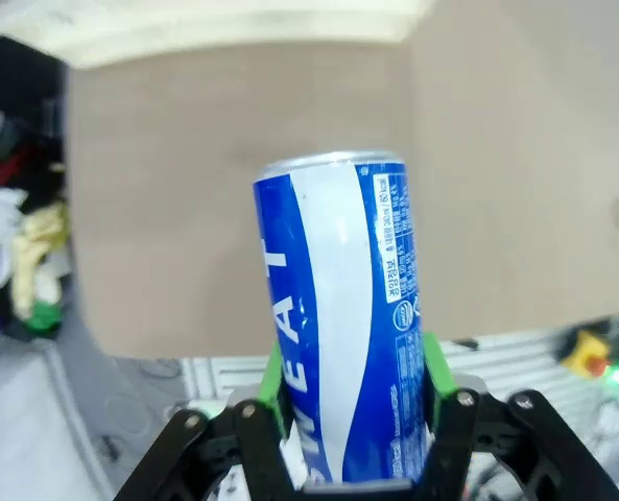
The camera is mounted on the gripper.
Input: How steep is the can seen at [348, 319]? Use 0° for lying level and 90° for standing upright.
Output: 5 deg
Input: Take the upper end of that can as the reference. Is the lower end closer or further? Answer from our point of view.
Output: Further
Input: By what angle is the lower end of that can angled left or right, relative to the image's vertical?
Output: Right by 5 deg
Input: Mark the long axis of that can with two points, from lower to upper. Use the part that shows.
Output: [363, 485] and [332, 152]
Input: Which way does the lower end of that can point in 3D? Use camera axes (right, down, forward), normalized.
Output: [0.10, 0.99, 0.11]
